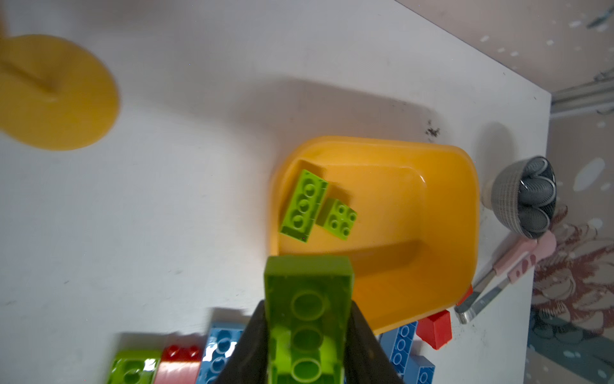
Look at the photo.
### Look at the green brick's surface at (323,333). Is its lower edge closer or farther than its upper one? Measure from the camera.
farther

